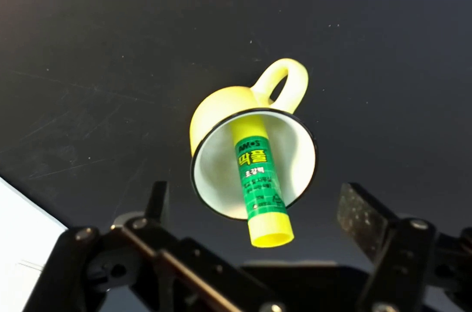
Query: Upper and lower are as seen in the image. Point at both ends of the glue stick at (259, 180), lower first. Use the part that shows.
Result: (274, 246) and (245, 116)
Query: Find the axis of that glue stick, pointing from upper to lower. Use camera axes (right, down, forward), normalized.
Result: (0.16, 0.86, -0.49)
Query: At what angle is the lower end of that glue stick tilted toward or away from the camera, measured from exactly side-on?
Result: toward by 25°
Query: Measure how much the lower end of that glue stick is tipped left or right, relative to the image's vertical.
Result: right by 12°
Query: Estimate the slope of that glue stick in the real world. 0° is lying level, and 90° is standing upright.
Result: 57°
